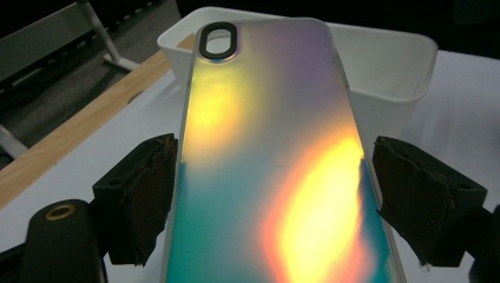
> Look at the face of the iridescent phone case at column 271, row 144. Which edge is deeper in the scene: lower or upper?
the upper edge
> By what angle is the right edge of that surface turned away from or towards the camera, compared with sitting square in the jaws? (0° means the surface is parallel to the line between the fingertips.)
1° towards the camera
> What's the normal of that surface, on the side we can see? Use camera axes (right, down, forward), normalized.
[-0.02, -0.46, -0.89]
